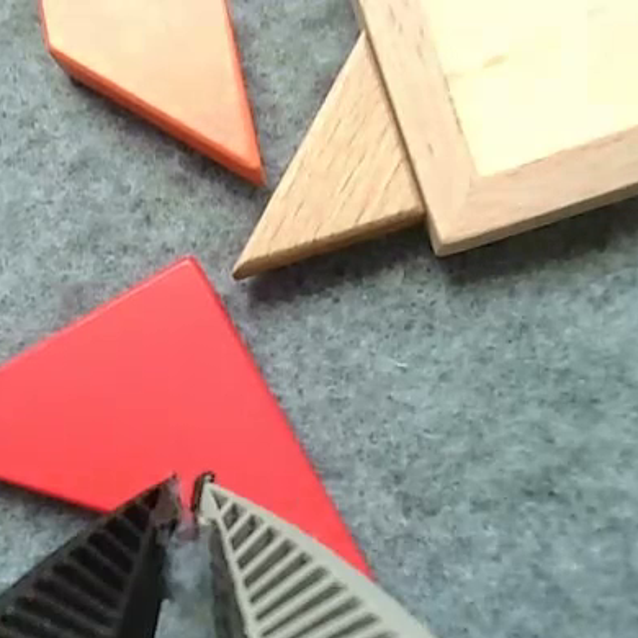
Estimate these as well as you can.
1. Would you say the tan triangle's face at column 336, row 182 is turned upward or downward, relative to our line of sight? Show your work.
Normal (right, down, forward): x=0.00, y=-0.20, z=-0.98
Result: Up.
